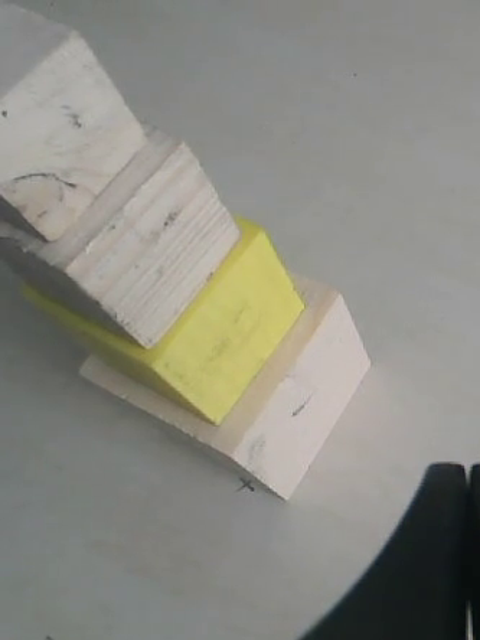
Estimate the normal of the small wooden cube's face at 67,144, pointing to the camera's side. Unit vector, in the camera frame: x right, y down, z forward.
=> x=0.76, y=0.40, z=-0.51
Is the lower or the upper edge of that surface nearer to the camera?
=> the upper edge
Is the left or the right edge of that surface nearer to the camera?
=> the left edge
